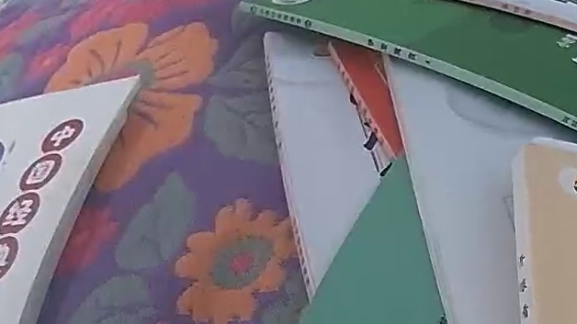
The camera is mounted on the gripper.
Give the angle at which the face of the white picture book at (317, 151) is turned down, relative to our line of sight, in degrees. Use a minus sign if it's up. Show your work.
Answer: Normal (right, down, forward): [0.07, -0.74, -0.67]
Result: -49
